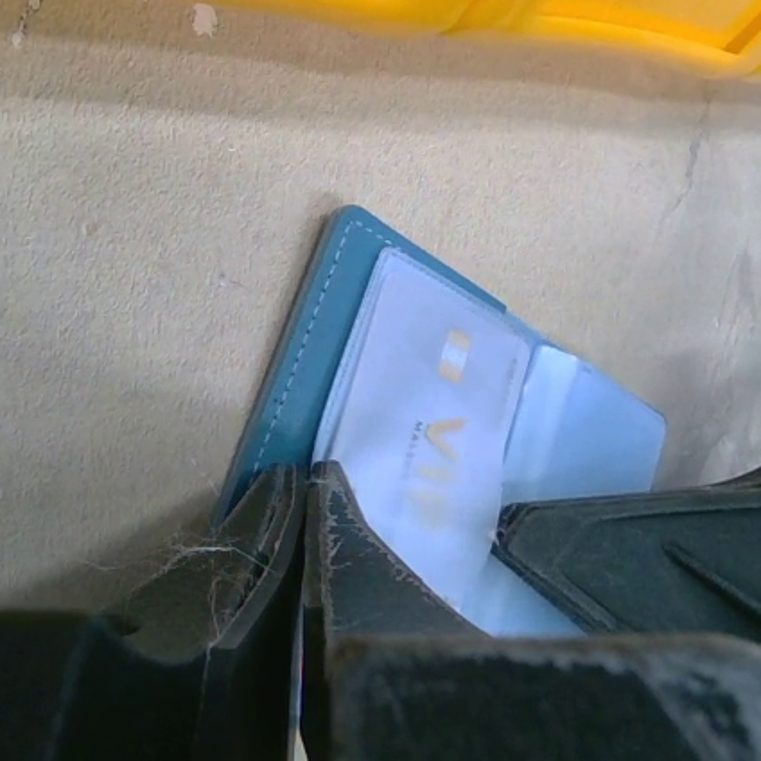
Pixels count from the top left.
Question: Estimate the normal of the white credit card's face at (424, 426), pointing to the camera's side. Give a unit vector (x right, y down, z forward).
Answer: [0.65, 0.10, -0.75]

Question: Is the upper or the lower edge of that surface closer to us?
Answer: The upper edge

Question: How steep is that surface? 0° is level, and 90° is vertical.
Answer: 3 deg

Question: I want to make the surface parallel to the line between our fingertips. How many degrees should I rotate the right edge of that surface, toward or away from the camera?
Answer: Turn it toward the camera by 38 deg

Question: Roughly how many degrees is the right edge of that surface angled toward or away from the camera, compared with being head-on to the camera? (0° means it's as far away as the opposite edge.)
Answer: Away from the camera by 45 deg

